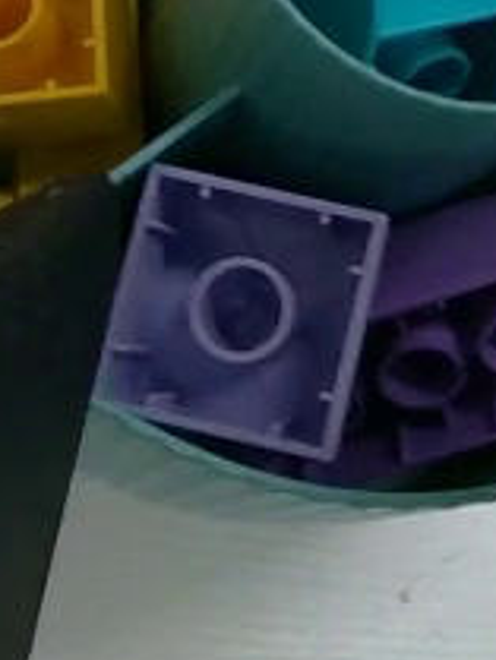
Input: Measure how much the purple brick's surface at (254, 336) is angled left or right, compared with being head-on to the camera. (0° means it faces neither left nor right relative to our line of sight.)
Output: Right by 8 degrees.
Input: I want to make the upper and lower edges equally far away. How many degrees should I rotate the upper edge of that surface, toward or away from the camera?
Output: Turn it toward the camera by 7 degrees.
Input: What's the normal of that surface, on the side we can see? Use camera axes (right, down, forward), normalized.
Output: (0.13, -0.13, -0.98)
